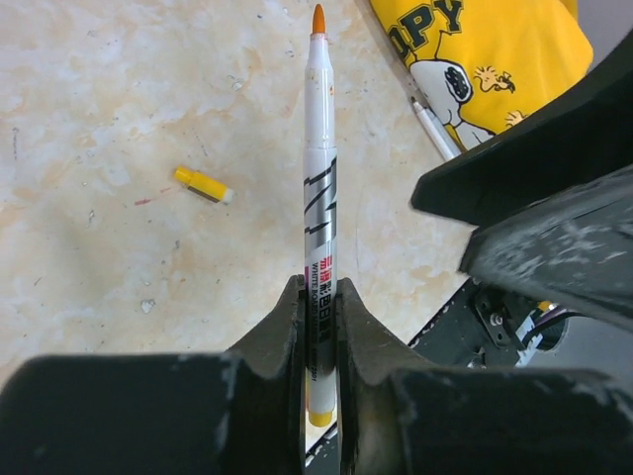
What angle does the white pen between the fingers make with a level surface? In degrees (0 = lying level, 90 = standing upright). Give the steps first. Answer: Ends: upper x=320, y=5; lower x=320, y=426
Axis, lower to upper (right, down, forward): (0.00, -0.96, -0.28)
Up: (0.48, -0.07, -0.87)
Result: 18 deg
